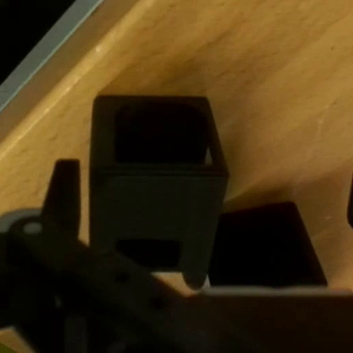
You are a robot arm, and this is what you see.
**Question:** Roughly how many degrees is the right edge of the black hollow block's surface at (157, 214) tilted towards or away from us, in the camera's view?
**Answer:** Away by 6°.

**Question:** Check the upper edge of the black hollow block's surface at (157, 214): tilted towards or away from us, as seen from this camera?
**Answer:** Towards.

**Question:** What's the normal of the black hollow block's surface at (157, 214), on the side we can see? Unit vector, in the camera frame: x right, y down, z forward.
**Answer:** (0.10, 0.65, -0.75)

